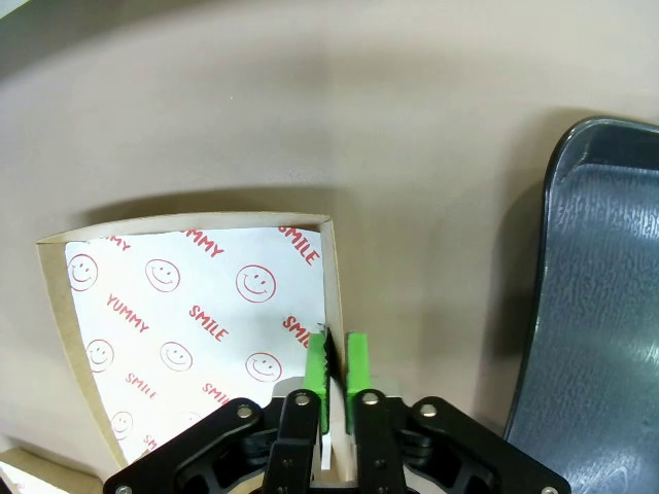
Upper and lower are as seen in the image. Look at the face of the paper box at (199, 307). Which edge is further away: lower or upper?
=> the lower edge
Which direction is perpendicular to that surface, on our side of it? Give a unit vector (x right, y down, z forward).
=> x=0.00, y=0.29, z=-0.96
